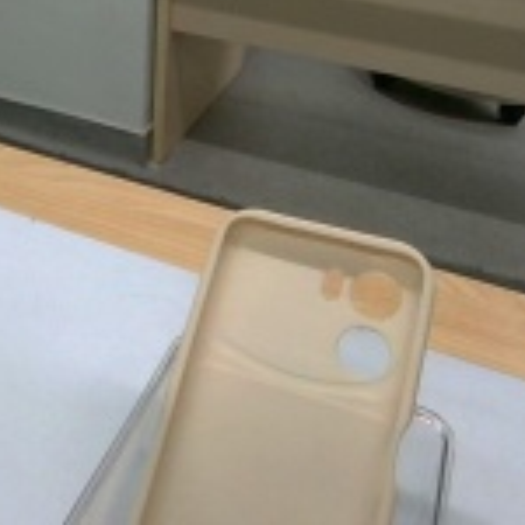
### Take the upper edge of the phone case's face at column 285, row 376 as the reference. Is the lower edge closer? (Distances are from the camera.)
yes

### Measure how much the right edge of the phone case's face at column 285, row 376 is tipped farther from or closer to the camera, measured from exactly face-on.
1 deg closer to the camera

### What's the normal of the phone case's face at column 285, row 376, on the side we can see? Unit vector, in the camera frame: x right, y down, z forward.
[-0.04, -0.31, -0.95]

